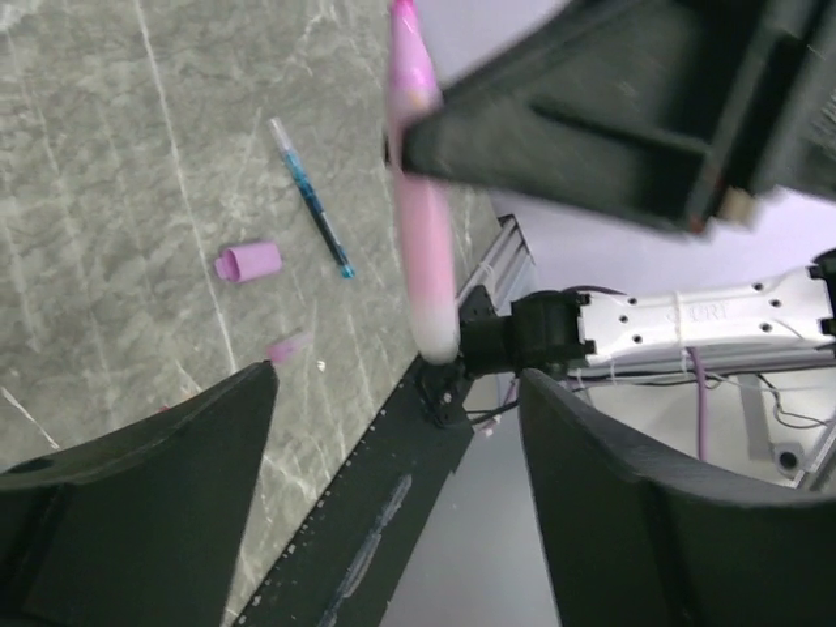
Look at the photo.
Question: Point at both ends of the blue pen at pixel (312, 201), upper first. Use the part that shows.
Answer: (271, 119) and (349, 278)

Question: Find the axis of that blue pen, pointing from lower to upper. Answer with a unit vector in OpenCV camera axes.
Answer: [-0.40, -0.87, -0.28]

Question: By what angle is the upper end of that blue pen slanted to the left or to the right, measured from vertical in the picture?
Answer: to the left by 26°

